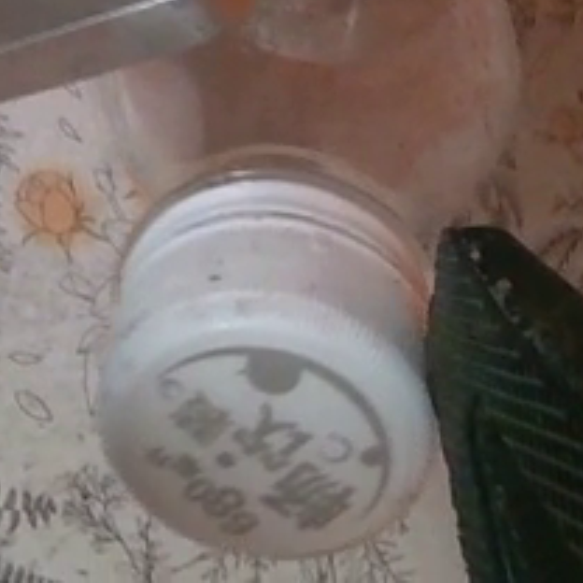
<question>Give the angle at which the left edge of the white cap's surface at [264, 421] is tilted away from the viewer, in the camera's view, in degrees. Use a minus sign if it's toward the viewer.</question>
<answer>4</answer>
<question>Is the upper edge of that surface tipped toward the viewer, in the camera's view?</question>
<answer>yes</answer>
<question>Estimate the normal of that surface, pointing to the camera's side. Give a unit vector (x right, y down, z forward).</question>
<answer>x=-0.03, y=0.63, z=-0.77</answer>
